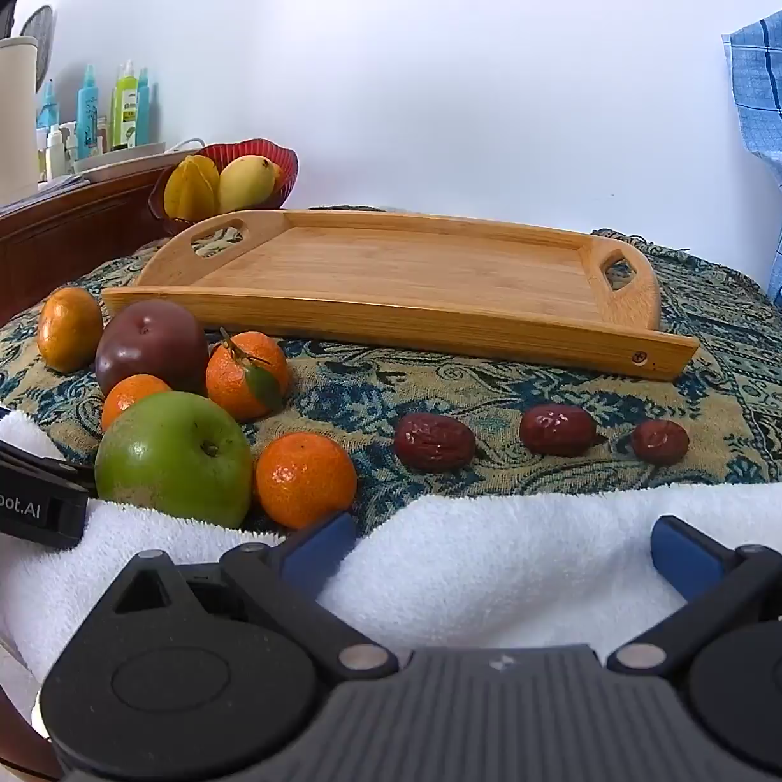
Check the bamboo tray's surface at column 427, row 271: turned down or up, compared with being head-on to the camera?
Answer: up
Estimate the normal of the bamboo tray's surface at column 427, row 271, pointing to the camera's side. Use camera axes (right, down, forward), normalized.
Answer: [-0.01, -0.86, -0.51]
